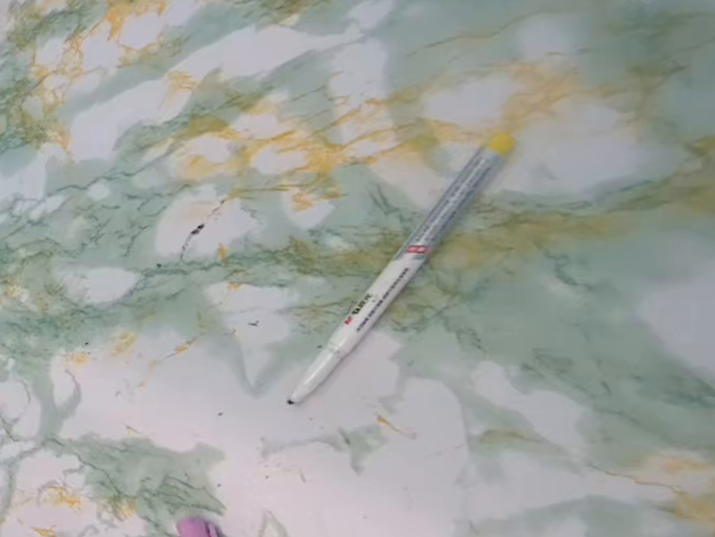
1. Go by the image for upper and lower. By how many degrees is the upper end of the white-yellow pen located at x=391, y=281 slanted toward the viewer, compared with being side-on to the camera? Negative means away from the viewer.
-8
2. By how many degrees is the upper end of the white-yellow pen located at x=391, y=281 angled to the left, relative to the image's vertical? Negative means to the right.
-38
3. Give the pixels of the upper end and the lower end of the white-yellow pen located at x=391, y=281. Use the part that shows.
x=507, y=134 and x=292, y=405
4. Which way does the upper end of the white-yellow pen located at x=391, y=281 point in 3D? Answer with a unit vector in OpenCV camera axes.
[0.56, -0.82, 0.13]
